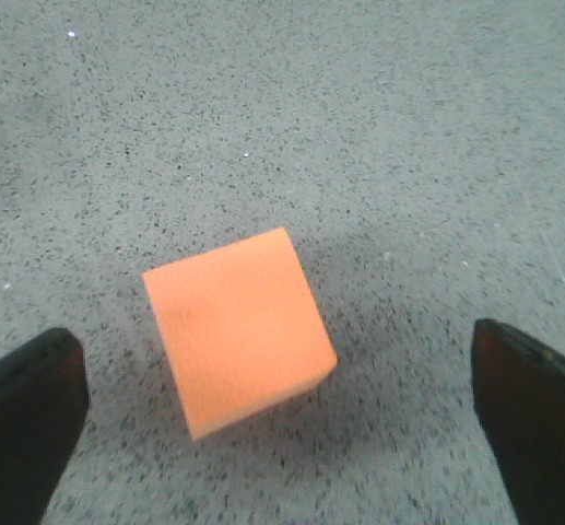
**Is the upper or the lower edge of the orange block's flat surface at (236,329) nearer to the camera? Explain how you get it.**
Normal (right, down, forward): x=0.13, y=-0.34, z=-0.93
Result: lower

